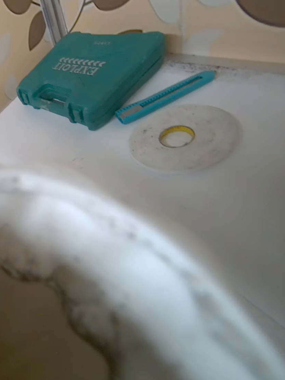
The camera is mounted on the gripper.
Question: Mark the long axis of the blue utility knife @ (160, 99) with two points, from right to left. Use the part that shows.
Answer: (215, 72) and (117, 120)

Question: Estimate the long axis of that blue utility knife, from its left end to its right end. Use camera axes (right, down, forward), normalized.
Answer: (0.88, -0.39, 0.28)

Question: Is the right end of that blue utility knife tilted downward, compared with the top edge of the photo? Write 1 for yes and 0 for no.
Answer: 0

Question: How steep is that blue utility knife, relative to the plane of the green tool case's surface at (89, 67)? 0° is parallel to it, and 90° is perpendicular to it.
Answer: 3 degrees.

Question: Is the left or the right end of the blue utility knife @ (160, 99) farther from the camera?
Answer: Right.

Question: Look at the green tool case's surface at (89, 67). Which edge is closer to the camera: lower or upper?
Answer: Lower.

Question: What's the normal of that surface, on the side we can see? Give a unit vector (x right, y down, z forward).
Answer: (-0.03, -0.54, -0.84)

